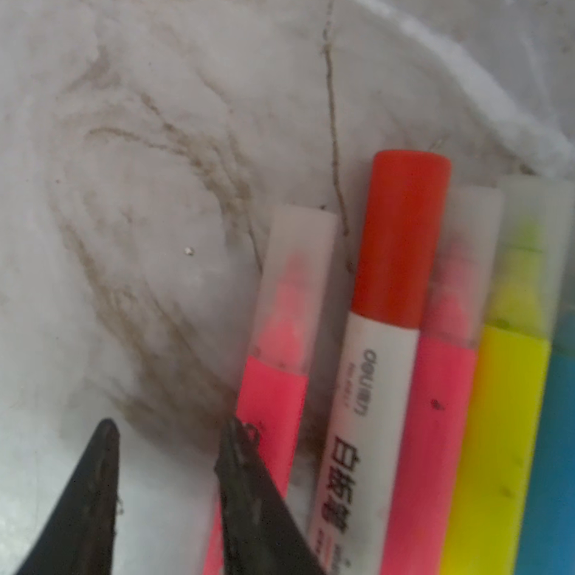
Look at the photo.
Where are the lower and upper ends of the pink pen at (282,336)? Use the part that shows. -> (255,483) and (304,208)
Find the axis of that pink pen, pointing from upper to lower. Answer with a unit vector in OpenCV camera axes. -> x=-0.20, y=0.98, z=-0.07
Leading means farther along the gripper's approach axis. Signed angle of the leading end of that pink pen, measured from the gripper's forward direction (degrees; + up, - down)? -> 52
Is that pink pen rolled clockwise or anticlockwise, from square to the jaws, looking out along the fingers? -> Clockwise
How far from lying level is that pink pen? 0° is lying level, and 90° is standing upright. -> 10°
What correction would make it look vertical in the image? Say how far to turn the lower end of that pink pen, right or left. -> Turn it right by 10°
